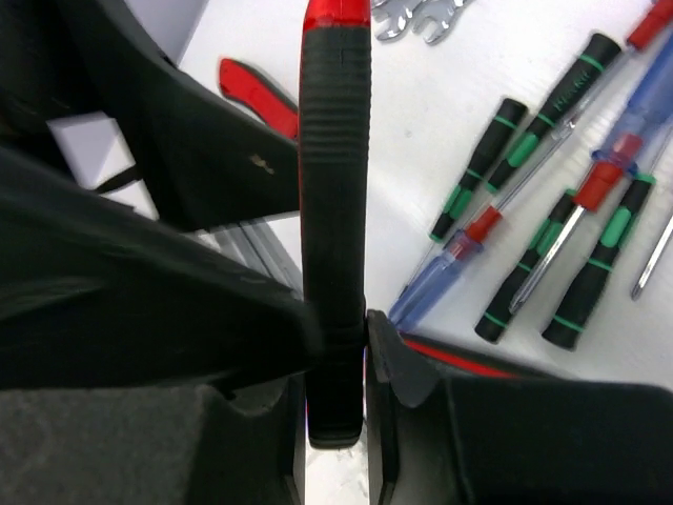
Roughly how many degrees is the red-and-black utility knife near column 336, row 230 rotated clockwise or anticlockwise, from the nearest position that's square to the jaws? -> anticlockwise by 1 degree
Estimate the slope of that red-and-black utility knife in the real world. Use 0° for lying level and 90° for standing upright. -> 18 degrees
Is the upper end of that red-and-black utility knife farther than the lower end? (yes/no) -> no
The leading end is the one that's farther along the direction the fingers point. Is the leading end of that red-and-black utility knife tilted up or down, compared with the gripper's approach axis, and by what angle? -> up by 58 degrees
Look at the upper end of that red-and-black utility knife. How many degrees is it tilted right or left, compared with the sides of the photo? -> left by 1 degree
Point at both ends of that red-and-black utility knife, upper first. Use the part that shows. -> column 332, row 0 and column 341, row 447
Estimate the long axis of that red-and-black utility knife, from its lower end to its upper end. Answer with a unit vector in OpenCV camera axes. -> x=-0.02, y=-0.96, z=-0.27
